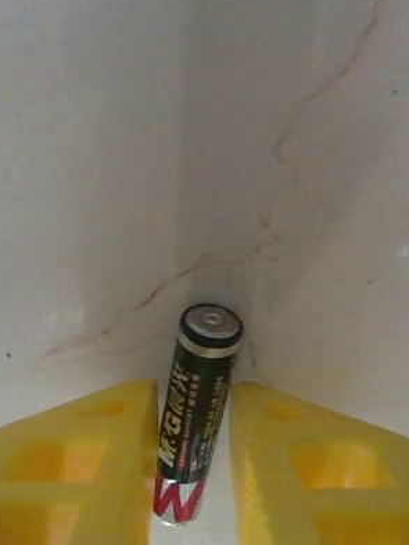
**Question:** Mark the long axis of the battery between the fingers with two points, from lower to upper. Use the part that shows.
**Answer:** [170, 524] and [213, 304]

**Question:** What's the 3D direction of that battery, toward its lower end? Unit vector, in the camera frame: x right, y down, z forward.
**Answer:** x=-0.16, y=0.85, z=0.50

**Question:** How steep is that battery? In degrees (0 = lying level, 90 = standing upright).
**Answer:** 0°

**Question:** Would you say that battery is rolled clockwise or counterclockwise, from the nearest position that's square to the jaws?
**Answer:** clockwise

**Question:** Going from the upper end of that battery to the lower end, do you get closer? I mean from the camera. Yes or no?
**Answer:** no

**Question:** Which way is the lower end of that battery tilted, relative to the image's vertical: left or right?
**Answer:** left

